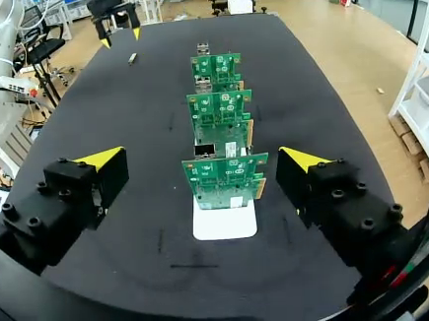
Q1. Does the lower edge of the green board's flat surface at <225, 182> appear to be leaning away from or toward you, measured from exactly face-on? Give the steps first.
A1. Normal (right, down, forward): [0.04, 0.85, -0.53]
Result: Away.

